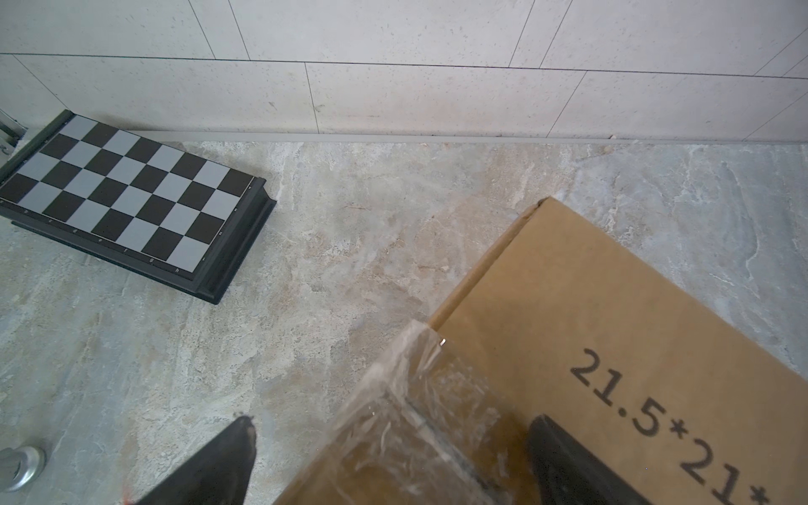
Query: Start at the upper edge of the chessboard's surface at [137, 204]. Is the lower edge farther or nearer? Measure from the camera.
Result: nearer
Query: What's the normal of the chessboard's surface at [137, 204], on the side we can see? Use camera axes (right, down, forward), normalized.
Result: (0.09, -0.44, -0.90)
